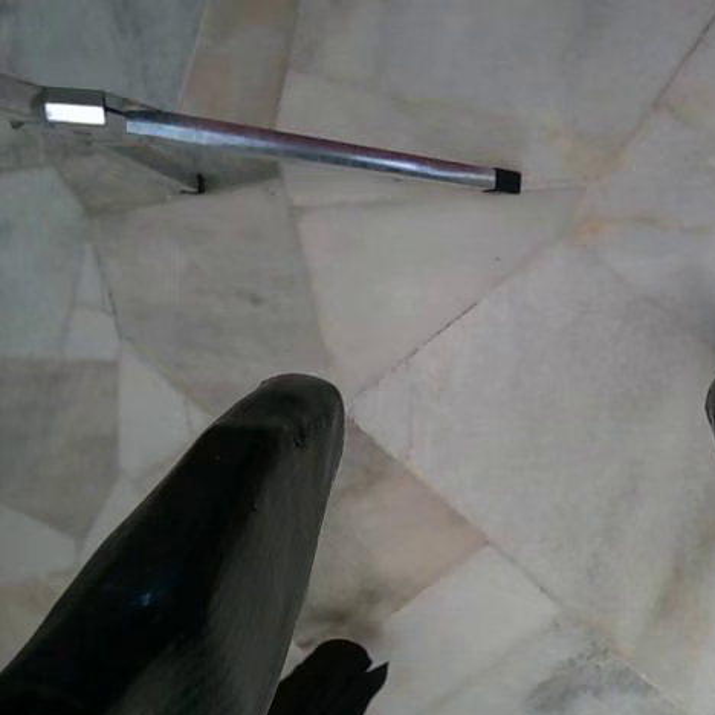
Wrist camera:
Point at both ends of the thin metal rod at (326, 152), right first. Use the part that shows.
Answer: (498, 179) and (124, 121)
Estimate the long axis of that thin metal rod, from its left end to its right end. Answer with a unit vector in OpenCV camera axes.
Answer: x=0.90, y=-0.06, z=0.44
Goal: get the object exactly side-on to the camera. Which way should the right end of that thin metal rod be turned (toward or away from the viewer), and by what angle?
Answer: Turn it toward the viewer by 25°.
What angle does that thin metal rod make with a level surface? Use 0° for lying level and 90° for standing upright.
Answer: 55°.
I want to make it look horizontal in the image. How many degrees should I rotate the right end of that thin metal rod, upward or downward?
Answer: Turn it up by 9°.
